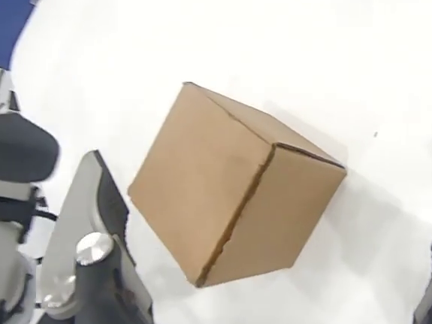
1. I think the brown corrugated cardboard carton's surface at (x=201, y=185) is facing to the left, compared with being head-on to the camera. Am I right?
Yes.
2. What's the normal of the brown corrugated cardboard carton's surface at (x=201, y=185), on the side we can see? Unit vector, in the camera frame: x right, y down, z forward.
x=-0.67, y=-0.12, z=-0.73
